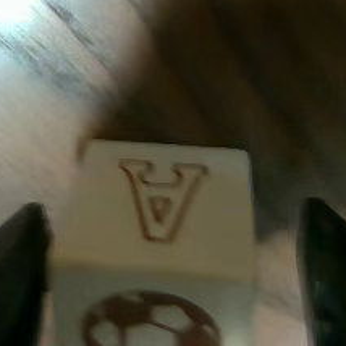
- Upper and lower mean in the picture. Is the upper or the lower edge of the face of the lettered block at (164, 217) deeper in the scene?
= The upper edge.
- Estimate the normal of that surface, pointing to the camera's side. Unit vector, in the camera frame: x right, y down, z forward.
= [0.04, -0.76, -0.64]
